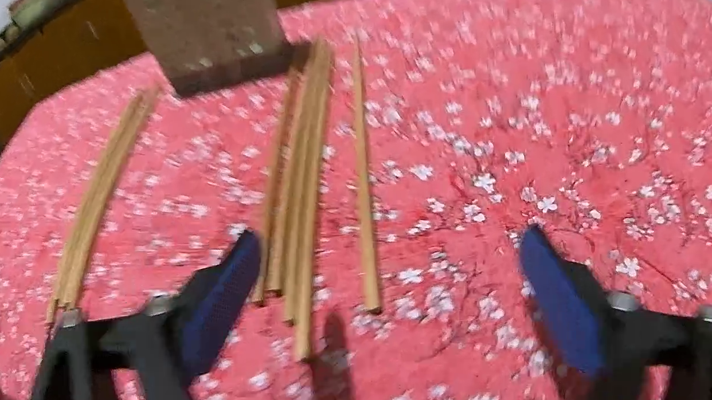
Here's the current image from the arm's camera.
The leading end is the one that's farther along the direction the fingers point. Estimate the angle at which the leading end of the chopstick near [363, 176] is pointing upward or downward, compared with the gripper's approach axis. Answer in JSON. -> {"direction": "up", "degrees": 27}
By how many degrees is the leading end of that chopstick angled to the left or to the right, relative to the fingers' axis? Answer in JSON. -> {"direction": "left", "degrees": 7}
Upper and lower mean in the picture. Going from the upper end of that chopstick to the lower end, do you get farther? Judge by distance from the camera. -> no
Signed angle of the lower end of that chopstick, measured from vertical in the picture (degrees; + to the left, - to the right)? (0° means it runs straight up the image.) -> -4
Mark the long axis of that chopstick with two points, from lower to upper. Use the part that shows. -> [373, 312] and [356, 39]
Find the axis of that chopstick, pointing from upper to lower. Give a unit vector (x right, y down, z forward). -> (0.03, 0.79, -0.61)
